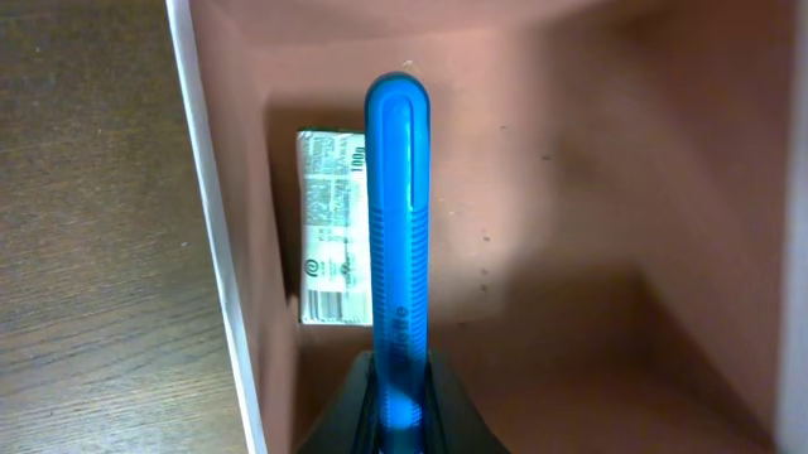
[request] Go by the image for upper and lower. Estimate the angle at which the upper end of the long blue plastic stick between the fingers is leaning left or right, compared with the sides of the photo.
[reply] 0 degrees
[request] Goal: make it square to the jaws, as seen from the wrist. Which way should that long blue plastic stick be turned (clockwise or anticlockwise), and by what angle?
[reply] 0 degrees
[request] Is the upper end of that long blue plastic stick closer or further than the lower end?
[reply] closer
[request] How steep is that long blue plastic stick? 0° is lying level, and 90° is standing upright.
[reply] 9 degrees
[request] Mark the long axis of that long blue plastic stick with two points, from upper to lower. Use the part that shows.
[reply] <399, 73> and <400, 453>
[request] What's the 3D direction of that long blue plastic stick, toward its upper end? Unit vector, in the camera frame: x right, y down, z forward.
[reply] (0.00, -0.95, -0.30)
